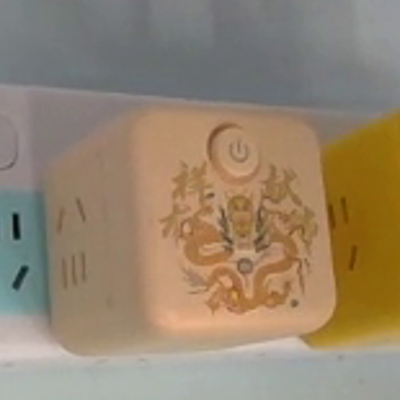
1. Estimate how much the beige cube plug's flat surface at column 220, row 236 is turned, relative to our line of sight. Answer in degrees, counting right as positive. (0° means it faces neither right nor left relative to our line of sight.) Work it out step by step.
Normal (right, down, forward): [0.49, -0.20, -0.85]
Result: 31
